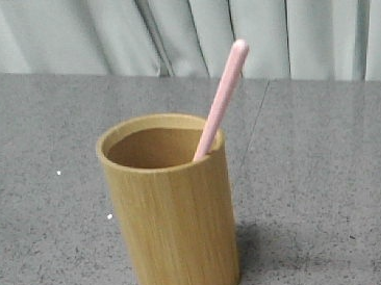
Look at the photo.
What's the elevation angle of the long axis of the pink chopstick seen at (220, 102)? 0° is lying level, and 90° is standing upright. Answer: 62°
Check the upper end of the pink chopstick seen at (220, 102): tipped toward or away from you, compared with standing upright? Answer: toward
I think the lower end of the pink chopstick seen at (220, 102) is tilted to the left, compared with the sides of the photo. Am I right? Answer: yes
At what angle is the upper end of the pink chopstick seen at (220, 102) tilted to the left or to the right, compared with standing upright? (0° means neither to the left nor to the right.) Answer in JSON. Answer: {"direction": "right", "degrees": 24}
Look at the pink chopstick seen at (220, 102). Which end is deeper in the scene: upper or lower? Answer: the lower end
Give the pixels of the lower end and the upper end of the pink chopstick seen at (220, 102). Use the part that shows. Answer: (198, 162) and (243, 40)
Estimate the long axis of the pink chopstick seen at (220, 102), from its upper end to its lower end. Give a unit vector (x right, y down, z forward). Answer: x=-0.26, y=0.70, z=0.66
